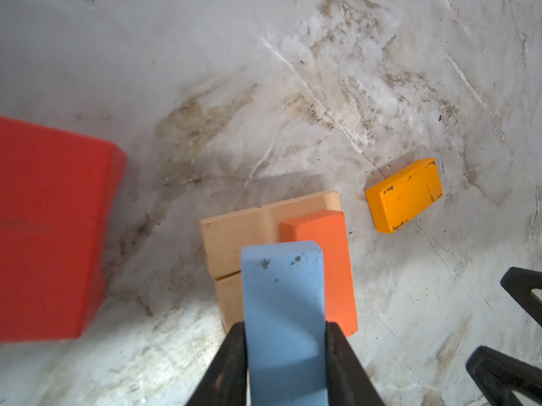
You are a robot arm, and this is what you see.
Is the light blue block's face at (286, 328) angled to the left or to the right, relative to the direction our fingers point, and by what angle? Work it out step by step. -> Normal (right, down, forward): [0.06, 0.05, -1.00]
Fingers: [0.06, -0.46, 0.89]
Result: 8° to the right
